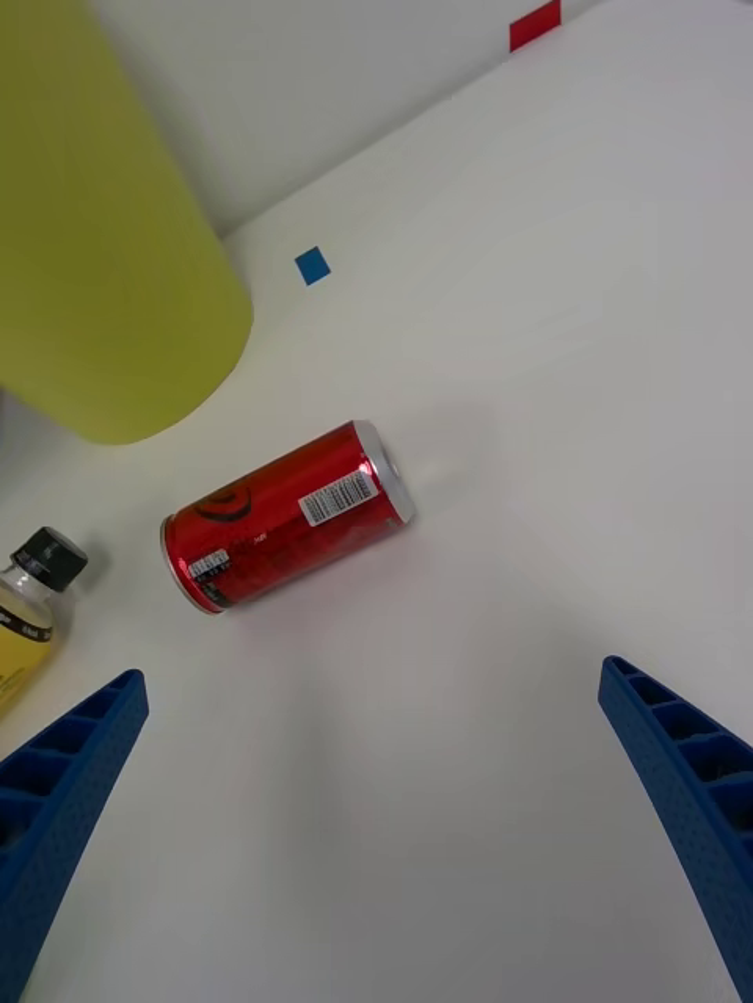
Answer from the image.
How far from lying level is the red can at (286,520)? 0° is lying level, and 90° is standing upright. 1 degree
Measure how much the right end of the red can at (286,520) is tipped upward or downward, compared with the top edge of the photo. up by 29 degrees
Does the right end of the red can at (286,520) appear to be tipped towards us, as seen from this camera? yes
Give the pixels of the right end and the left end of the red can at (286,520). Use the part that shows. (392,462) and (176,580)
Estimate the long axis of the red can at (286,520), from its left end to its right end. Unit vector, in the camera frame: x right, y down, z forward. x=0.87, y=-0.47, z=-0.11
